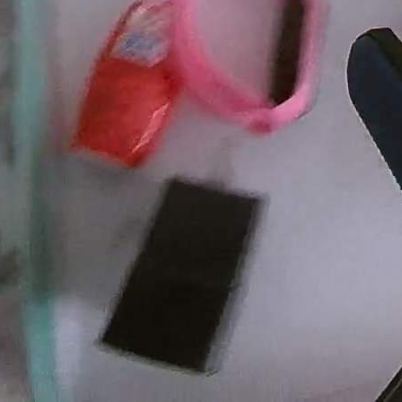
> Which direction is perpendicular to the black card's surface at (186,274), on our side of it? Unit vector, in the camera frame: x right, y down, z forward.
(0.04, -0.05, -1.00)
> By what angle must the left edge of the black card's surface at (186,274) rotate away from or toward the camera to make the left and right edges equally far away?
Turn it away from the camera by 1°
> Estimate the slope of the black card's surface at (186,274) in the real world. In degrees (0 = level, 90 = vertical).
4°
